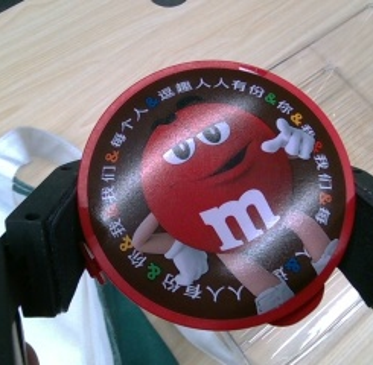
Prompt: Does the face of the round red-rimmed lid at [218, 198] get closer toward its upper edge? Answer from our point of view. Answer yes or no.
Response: no

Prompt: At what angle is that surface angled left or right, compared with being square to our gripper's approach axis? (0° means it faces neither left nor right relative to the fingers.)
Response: right by 1°

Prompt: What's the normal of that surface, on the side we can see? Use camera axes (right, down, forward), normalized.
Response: (0.02, -0.22, -0.98)

